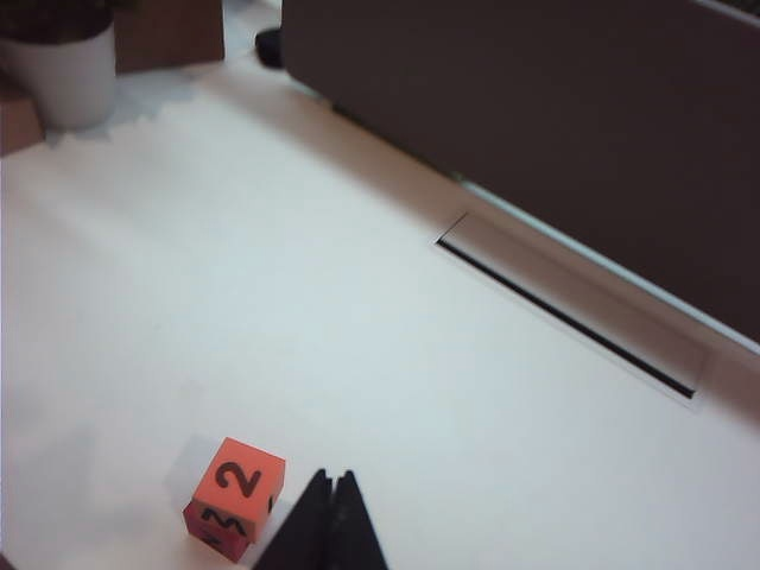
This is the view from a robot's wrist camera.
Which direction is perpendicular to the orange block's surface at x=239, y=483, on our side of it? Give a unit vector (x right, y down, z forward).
[0.15, -0.66, -0.74]

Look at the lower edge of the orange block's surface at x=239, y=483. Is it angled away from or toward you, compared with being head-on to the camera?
Toward

